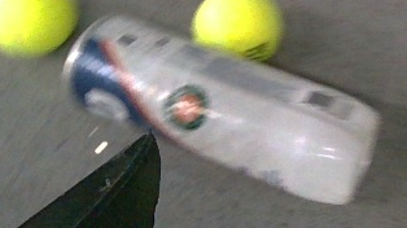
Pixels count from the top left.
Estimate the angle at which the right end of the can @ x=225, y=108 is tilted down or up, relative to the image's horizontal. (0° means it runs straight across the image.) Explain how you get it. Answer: Ends: right x=367, y=167; left x=72, y=45
Result: 22 deg down
